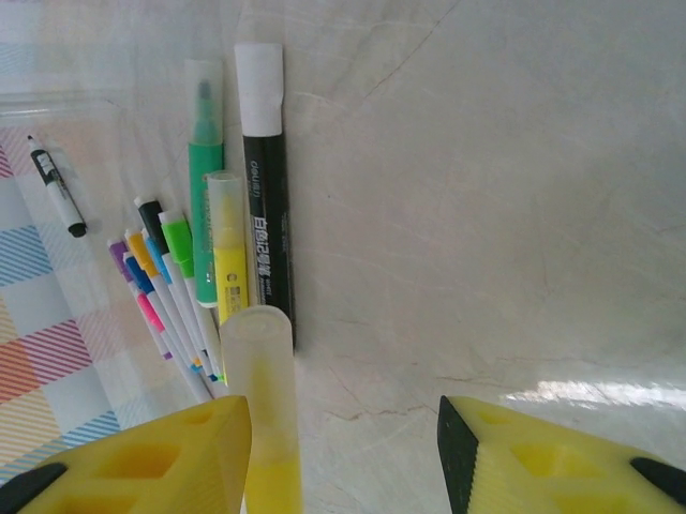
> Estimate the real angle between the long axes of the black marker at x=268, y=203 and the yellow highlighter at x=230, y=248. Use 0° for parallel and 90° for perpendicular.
7 deg
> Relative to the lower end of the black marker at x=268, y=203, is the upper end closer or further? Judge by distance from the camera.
closer
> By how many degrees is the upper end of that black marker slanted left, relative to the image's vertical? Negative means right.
5
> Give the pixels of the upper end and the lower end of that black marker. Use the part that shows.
x=254, y=44 and x=281, y=347
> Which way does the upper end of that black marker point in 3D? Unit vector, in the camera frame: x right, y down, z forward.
[-0.02, -0.92, -0.39]
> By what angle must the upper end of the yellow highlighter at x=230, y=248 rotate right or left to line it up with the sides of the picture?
turn it 3 deg right
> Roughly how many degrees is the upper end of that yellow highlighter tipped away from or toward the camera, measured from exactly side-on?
28 deg toward
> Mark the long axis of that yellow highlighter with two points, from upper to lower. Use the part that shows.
x=225, y=173 and x=234, y=323
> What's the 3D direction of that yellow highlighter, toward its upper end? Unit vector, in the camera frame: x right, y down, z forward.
[0.07, -0.88, -0.47]
